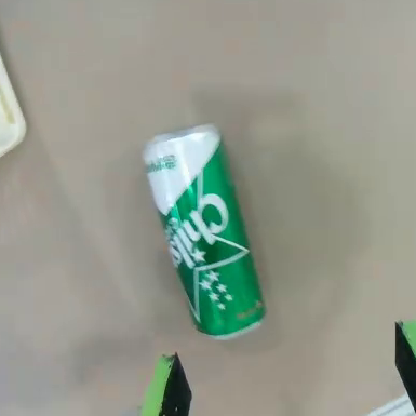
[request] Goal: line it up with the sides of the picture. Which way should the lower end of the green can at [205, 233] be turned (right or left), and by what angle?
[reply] Turn it 16 deg left
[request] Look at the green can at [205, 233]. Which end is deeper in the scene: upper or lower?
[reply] Lower
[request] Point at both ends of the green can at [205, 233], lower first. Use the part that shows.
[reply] [237, 335] and [176, 130]
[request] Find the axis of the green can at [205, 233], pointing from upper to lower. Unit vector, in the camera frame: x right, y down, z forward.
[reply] [0.27, 0.95, 0.18]
